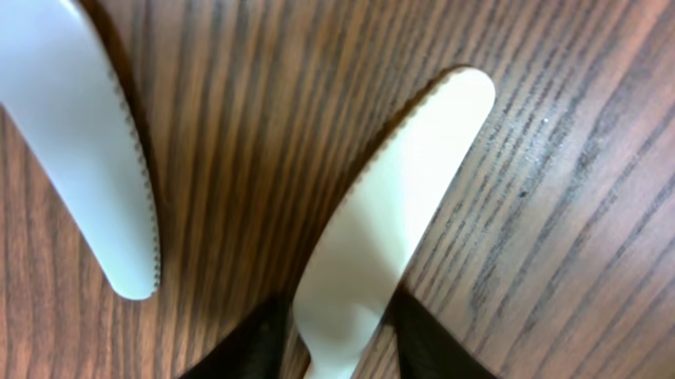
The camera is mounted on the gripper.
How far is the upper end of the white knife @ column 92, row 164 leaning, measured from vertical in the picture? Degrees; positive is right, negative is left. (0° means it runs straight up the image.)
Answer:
-22
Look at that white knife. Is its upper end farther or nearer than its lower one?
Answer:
Nearer
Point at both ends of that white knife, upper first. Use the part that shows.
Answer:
column 24, row 0 and column 147, row 297
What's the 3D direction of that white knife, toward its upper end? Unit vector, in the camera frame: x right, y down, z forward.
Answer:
x=-0.09, y=-0.91, z=-0.41
